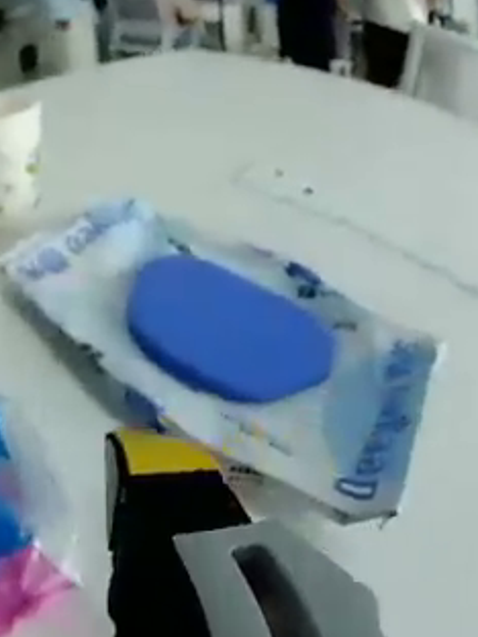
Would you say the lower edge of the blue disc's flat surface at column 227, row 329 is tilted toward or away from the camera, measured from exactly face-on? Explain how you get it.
Normal (right, down, forward): x=0.21, y=-0.75, z=-0.63
Result: toward the camera
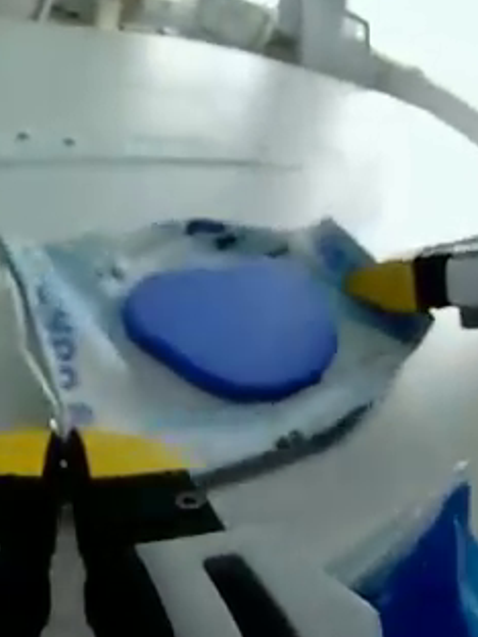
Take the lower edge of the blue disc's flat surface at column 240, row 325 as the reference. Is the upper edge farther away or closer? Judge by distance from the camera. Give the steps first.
Normal (right, down, forward): x=0.37, y=-0.69, z=-0.62
Result: farther away
